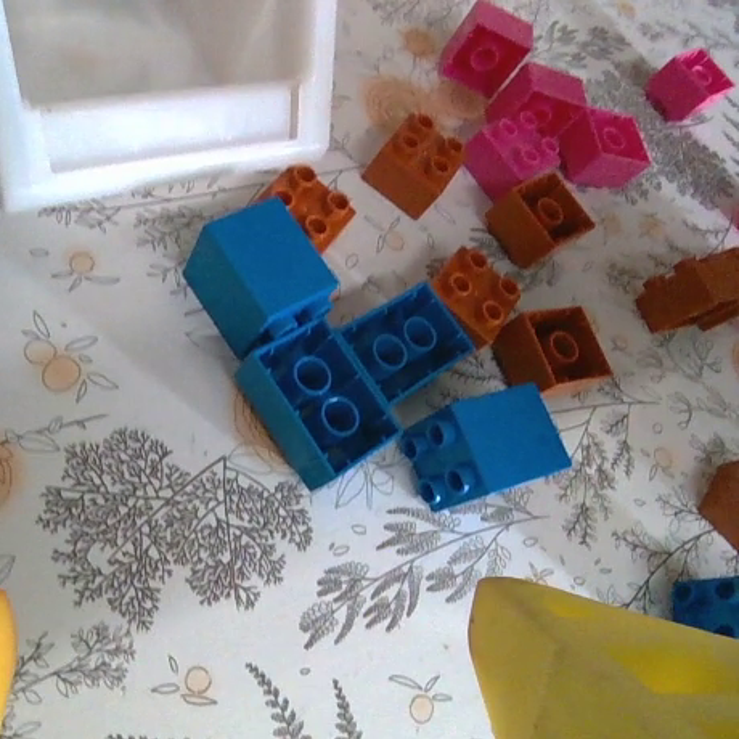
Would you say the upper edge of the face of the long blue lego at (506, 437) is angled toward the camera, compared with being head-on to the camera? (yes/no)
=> No
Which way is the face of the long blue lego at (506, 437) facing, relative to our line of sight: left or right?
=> Right
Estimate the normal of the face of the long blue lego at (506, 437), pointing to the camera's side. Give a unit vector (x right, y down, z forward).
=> x=0.47, y=-0.40, z=-0.79
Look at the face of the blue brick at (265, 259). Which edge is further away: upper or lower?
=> The upper edge
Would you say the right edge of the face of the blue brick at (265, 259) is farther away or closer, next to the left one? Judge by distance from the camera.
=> Farther away
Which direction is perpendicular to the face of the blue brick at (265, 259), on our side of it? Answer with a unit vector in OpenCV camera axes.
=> x=0.46, y=-0.39, z=-0.80
